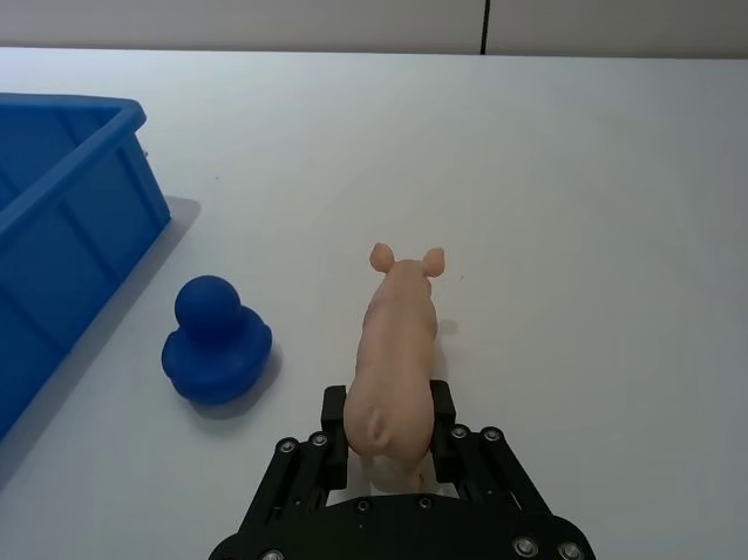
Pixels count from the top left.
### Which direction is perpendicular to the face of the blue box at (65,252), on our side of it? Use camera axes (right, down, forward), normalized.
x=0.98, y=0.16, z=-0.11

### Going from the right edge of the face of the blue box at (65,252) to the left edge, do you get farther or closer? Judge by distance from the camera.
Closer.

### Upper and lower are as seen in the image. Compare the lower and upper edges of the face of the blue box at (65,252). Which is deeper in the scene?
Lower.

